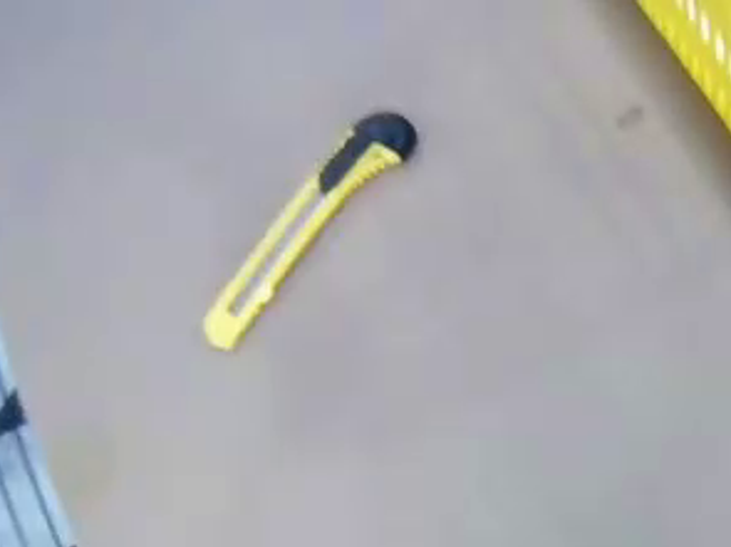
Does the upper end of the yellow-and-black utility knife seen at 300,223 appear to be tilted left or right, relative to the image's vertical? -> Right
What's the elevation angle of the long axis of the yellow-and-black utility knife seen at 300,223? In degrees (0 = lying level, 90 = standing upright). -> 3°
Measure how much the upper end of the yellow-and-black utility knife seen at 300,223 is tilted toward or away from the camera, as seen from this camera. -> Away by 2°
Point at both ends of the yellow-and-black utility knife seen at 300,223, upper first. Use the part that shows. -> 398,111 and 210,342
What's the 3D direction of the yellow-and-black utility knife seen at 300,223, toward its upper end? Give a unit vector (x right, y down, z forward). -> (0.63, -0.78, 0.03)
